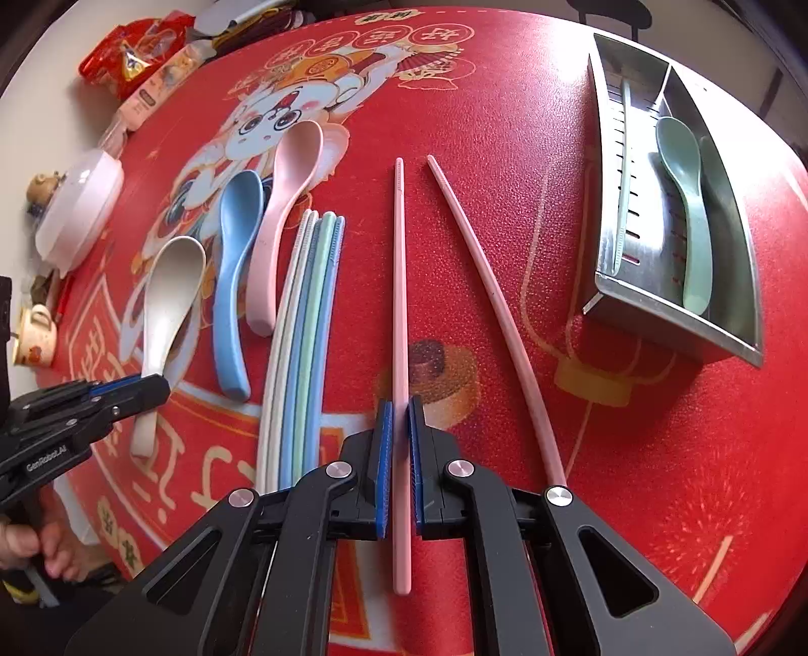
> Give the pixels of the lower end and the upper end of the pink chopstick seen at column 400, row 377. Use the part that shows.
column 401, row 594 and column 398, row 158
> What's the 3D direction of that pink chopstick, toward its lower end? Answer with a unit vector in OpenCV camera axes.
[0.01, 0.94, -0.34]
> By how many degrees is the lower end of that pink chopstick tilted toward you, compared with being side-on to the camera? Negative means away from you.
18
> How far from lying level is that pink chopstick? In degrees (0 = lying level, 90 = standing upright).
3 deg
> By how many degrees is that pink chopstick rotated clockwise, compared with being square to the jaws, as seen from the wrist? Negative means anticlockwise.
-1
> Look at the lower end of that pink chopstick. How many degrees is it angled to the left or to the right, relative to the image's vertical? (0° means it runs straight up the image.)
0 deg
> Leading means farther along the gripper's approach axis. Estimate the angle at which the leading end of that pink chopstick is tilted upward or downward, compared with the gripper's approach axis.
57 deg up
